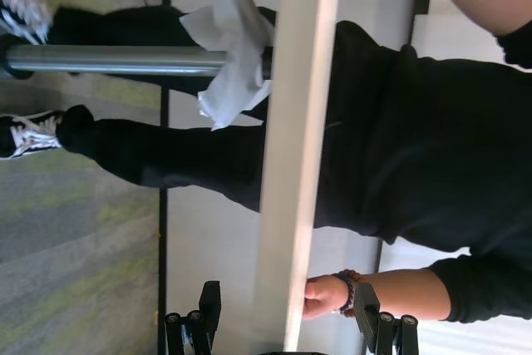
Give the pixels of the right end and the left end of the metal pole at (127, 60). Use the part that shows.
(225, 63) and (5, 56)
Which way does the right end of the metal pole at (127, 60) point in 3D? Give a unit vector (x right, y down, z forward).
x=0.97, y=0.11, z=-0.24
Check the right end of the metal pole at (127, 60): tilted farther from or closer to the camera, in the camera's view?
closer to the camera
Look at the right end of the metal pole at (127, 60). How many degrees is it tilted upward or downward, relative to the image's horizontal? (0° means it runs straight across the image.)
2° downward
